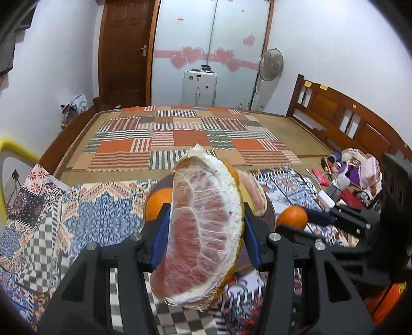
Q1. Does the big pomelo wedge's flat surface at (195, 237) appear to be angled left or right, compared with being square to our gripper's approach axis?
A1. Left.

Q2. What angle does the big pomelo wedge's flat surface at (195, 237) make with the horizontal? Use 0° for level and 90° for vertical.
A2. 41 deg.

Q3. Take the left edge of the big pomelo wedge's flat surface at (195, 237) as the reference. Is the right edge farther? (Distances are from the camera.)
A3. No.

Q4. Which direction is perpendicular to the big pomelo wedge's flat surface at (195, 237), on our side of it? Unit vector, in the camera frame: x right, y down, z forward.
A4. x=-0.37, y=-0.34, z=-0.86

